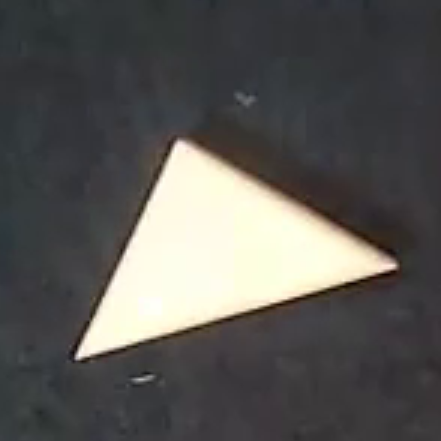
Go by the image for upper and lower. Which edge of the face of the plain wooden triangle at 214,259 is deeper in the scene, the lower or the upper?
Lower
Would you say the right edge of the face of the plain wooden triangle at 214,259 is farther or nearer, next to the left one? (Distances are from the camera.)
Nearer
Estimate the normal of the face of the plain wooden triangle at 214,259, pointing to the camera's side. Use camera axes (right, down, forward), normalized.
[-0.16, 0.19, -0.97]
